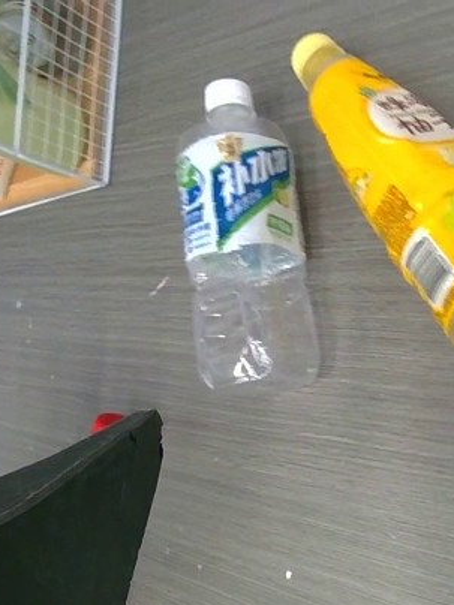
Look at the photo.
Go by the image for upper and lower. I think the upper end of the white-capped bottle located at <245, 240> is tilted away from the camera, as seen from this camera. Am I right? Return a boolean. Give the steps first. Ends: upper <227, 78>; lower <261, 387>
Axis, lower to upper (right, down, forward): x=-0.10, y=-0.97, z=0.22
Result: True
